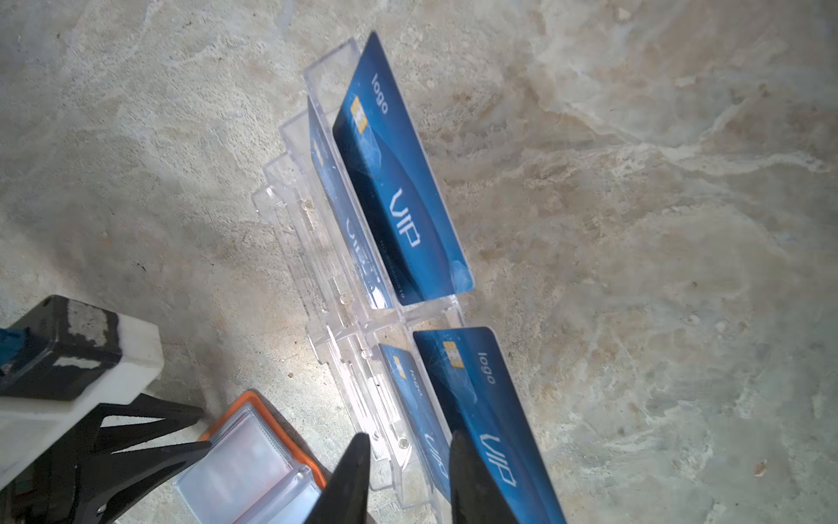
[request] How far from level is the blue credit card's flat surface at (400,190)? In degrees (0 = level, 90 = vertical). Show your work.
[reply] Normal (right, down, forward): x=-0.79, y=0.31, z=-0.54
Up: x=-0.07, y=0.03, z=-1.00
Result: 53 degrees.
